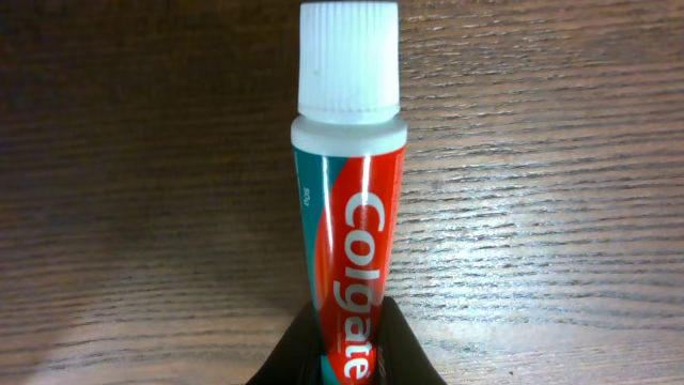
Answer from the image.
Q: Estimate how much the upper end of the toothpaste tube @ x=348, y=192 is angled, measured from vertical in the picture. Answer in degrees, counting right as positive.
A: 1
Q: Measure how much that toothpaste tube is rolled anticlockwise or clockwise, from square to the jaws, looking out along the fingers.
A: 0°
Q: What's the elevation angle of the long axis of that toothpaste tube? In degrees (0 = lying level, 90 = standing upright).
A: 5°
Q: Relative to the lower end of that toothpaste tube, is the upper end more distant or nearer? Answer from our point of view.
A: nearer
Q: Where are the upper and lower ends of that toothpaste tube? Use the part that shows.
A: x=351, y=2 and x=345, y=383
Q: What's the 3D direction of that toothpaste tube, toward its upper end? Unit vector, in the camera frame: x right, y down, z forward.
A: [0.01, -0.95, -0.30]
